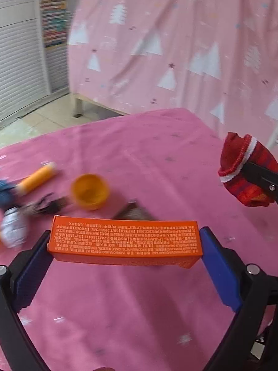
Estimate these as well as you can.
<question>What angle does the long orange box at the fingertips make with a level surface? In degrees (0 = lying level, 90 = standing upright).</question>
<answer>3°</answer>
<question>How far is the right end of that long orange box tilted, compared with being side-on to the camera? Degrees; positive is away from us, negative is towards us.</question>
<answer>6</answer>
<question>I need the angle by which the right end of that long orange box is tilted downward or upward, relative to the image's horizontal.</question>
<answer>downward by 2°</answer>
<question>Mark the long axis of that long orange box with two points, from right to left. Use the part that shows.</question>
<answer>(x=202, y=242) and (x=48, y=237)</answer>
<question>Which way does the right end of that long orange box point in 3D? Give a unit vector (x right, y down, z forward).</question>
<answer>[0.99, 0.06, 0.15]</answer>
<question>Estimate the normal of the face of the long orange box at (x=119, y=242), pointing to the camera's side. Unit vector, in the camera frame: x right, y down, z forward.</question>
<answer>[0.15, -0.60, -0.79]</answer>
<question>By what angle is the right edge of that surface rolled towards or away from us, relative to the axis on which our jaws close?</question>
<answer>away from us by 4°</answer>
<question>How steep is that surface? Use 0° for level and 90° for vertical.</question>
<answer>4°</answer>
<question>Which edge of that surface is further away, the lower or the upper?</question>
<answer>the upper edge</answer>
